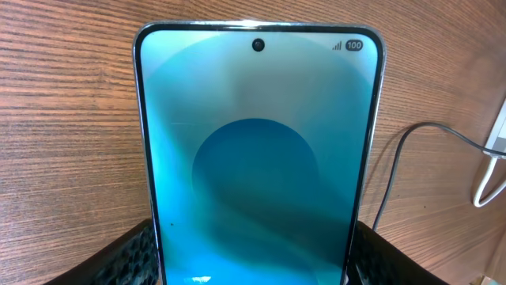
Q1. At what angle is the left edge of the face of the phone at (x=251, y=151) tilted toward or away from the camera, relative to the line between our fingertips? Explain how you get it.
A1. Normal (right, down, forward): [0.01, 0.28, -0.96]
Line between the fingertips: [1.00, 0.01, 0.00]
Result: Toward the camera by 1 deg.

